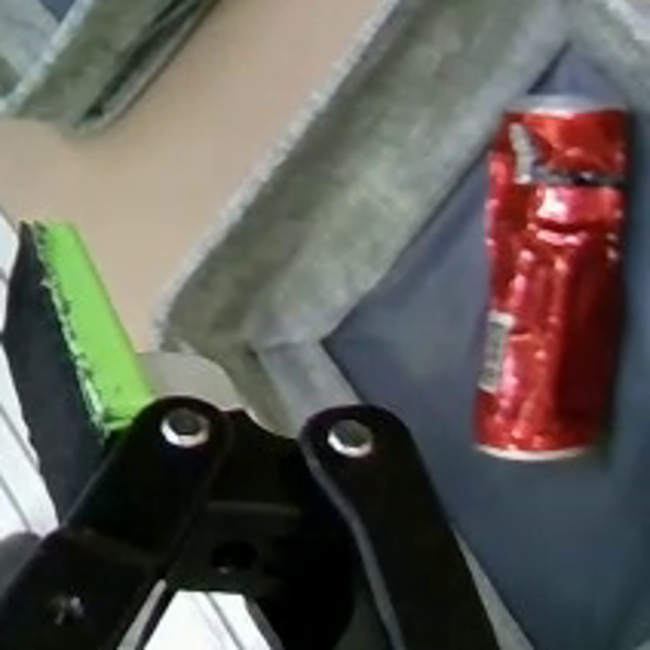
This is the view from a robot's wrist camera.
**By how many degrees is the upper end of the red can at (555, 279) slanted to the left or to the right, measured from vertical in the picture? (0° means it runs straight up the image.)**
4° right

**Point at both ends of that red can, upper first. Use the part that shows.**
(561, 96) and (535, 460)

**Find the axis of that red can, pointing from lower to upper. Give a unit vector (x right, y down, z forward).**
(0.08, -1.00, -0.02)

